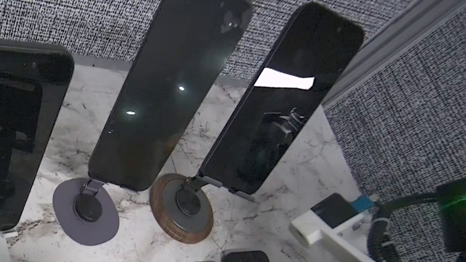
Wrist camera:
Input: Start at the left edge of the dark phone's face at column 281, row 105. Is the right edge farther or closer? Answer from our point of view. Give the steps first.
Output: Normal (right, down, forward): (0.45, 0.19, -0.87)
Result: Farther.
